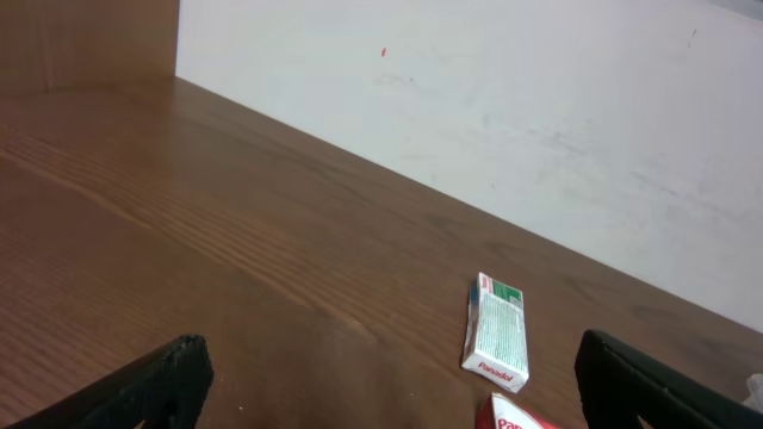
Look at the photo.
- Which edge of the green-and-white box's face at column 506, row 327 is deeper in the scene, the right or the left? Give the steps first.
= Normal (right, down, forward): (0.29, -0.83, -0.47)
Result: the right edge
